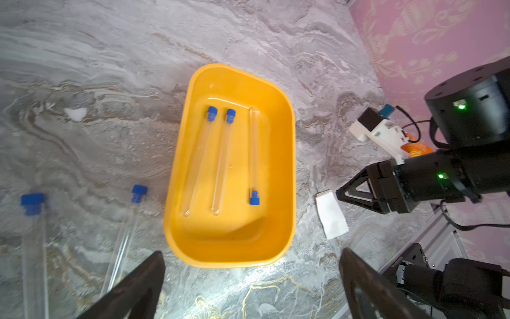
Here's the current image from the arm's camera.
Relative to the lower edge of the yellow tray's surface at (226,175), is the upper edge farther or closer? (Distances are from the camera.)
Farther.

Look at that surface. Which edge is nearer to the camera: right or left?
The left edge.

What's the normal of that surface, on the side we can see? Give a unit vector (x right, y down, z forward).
x=0.44, y=-0.24, z=-0.87

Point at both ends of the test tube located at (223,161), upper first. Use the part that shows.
(229,108) and (216,215)

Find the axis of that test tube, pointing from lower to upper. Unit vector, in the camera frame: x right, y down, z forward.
x=0.08, y=-0.95, z=0.29

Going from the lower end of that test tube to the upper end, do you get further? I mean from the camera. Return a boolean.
True

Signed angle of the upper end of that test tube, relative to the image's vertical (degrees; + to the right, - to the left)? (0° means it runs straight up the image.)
7

